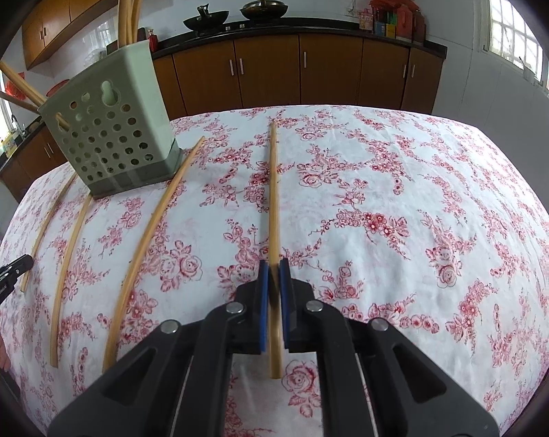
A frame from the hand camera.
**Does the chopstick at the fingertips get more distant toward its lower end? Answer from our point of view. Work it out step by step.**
Ends: lower (275, 378); upper (272, 121)
Axis, upper to lower (right, down, forward): (0.01, 0.76, -0.65)
Result: no

